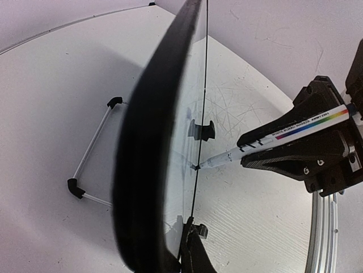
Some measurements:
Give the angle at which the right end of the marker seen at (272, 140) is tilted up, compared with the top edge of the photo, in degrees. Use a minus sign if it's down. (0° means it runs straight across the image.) 21
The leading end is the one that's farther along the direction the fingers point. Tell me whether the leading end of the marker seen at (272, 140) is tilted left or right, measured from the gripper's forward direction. Left.
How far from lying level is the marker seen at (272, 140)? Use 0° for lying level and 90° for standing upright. 59 degrees.
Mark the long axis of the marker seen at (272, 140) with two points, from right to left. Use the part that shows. (348, 109) and (194, 167)
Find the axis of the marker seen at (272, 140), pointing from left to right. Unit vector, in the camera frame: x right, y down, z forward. [0.81, -0.34, -0.49]
